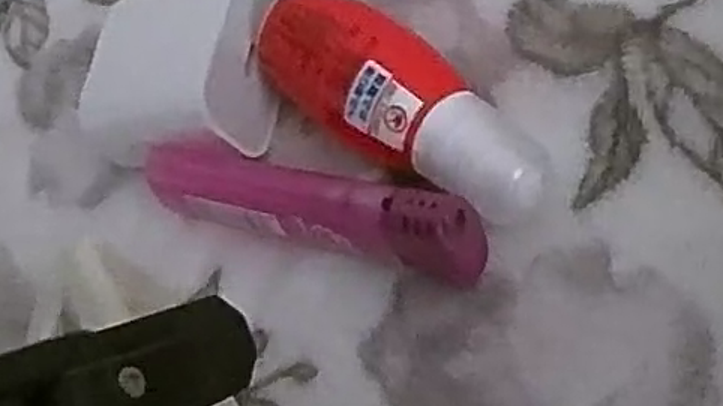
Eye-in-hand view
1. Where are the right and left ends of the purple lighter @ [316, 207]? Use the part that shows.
[491, 245] and [143, 168]
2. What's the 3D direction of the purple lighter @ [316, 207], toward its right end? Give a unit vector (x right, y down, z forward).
[0.82, 0.17, -0.55]
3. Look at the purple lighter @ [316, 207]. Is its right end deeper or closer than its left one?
Closer.
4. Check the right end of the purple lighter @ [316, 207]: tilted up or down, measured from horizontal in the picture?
Down.
